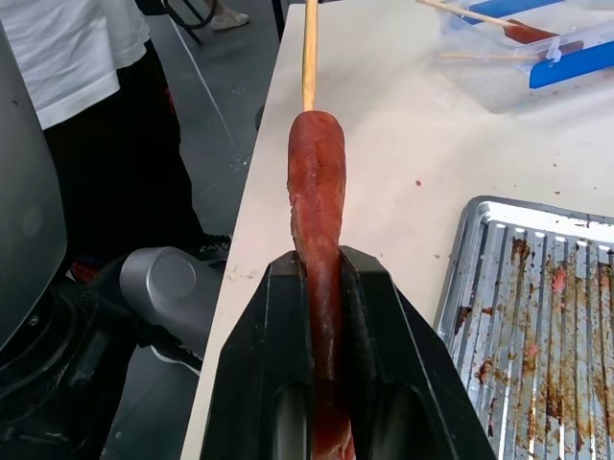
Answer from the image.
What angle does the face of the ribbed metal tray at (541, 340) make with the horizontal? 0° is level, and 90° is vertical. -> 3 degrees
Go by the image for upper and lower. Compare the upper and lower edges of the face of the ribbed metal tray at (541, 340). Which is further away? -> upper
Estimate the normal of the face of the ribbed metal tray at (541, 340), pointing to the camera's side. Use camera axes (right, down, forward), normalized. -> (-0.12, -0.60, -0.79)
